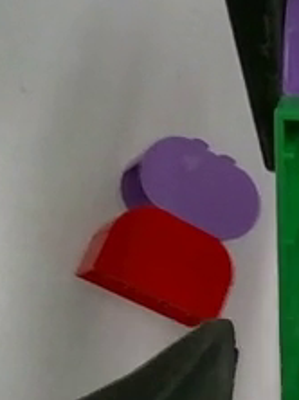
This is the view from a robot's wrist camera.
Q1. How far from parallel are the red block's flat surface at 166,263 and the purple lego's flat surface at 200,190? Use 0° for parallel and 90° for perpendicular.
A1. 1°

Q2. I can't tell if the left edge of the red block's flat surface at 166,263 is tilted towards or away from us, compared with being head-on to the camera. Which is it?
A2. towards us

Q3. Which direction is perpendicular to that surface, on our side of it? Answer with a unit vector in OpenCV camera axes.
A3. (0.32, -0.20, -0.93)

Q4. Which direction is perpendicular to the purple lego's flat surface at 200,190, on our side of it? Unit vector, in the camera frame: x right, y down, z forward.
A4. (0.32, -0.22, -0.92)

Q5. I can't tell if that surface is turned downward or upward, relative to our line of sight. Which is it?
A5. upward

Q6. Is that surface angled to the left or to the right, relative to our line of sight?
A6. to the right

